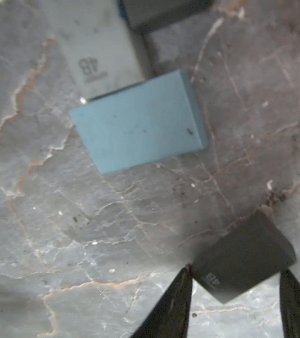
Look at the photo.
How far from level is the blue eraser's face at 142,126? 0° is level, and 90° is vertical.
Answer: 1 deg
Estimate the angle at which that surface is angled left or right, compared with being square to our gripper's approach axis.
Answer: 6 deg left
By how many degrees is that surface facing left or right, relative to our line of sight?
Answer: 32 deg left
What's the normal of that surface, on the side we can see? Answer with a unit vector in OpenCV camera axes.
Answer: x=-0.50, y=0.35, z=-0.80
